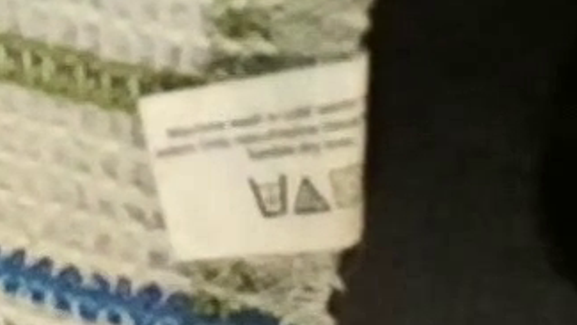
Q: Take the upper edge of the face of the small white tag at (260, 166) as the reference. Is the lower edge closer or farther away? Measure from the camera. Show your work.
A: Normal (right, down, forward): (-0.24, 0.16, -0.96)
Result: Farther away.
